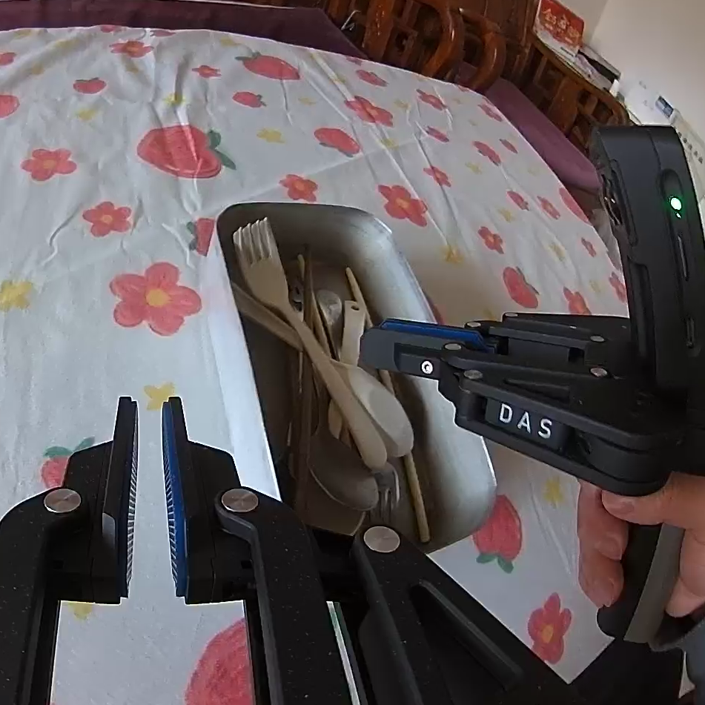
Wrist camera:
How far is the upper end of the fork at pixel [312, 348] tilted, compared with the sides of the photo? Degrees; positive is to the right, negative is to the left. -32
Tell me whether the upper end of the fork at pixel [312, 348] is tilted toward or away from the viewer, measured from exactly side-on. away
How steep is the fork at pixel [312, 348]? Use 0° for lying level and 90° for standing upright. 4°
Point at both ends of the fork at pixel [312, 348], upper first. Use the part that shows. [234, 232] and [384, 468]
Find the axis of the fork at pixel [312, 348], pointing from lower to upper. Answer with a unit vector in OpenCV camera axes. [-0.55, -0.82, 0.13]
